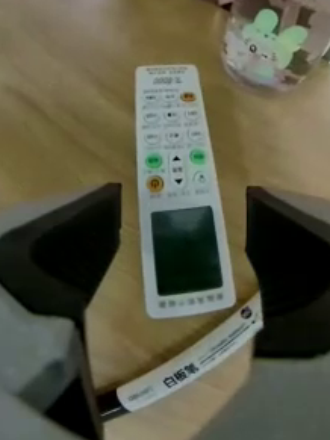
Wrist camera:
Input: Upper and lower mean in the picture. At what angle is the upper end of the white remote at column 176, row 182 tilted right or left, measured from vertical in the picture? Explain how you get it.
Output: Ends: upper column 166, row 65; lower column 189, row 315
Result: Left by 5 degrees.
